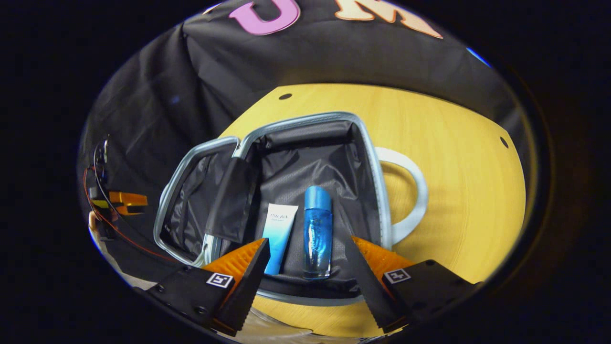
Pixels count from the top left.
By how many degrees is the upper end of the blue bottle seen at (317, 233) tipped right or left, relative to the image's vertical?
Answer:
1° right.
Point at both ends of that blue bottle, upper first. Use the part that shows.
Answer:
(317, 186) and (316, 279)
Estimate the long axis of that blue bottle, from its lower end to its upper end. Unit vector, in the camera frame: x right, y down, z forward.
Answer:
x=0.02, y=-0.87, z=0.50
